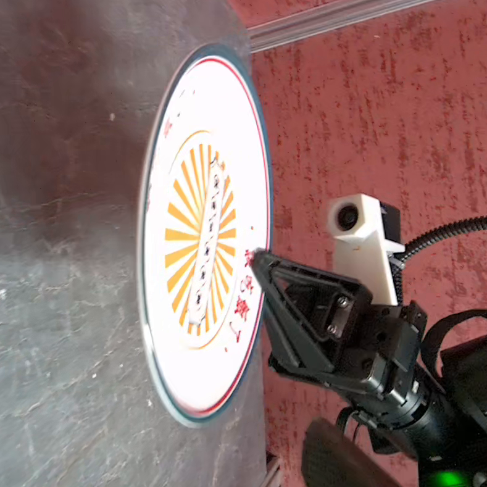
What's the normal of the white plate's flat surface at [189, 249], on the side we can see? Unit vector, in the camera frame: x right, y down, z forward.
x=0.95, y=0.04, z=-0.30
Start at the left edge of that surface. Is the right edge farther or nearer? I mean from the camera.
farther
